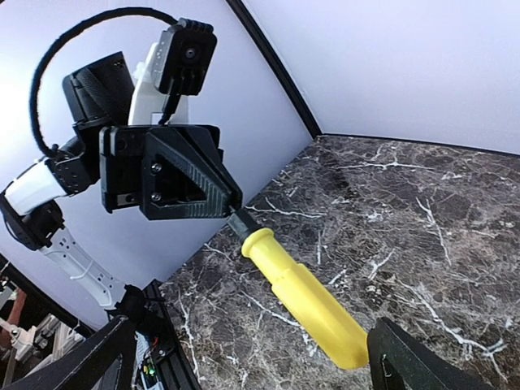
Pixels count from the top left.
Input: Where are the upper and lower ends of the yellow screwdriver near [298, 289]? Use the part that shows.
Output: [233, 213] and [365, 365]
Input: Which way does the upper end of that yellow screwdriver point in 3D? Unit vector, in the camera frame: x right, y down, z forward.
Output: (-0.59, -0.62, 0.52)
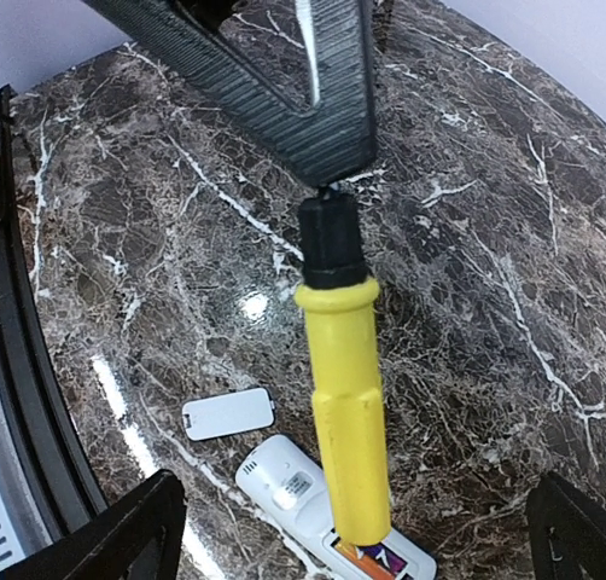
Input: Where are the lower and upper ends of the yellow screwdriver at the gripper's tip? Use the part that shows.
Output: [364, 546] and [327, 188]
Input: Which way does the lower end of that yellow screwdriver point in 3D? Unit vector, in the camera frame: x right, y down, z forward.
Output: (0.11, 0.97, 0.22)
